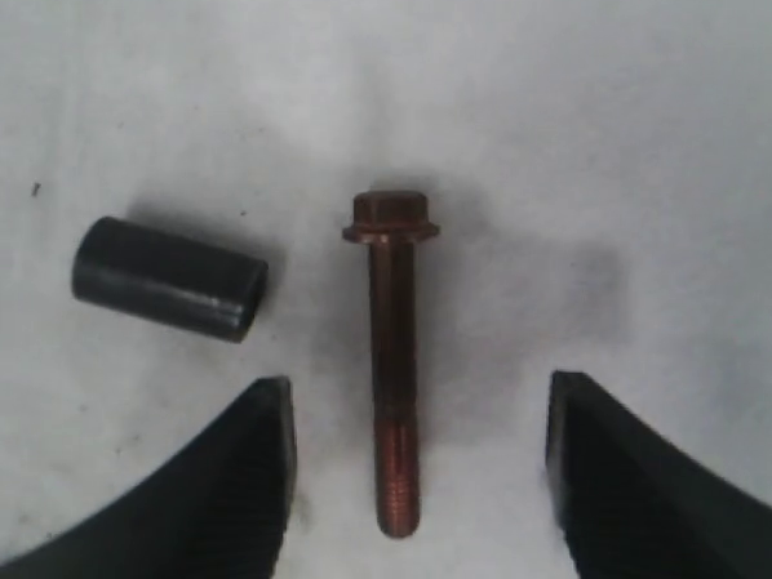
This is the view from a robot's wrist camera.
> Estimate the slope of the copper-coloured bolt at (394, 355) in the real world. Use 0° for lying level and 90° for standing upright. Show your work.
Ends: lower (399, 538); upper (389, 190)
Axis, upper to lower (right, down, forward): [0.03, 0.98, 0.18]
Up: [0.02, 0.14, -0.99]
Result: 2°.
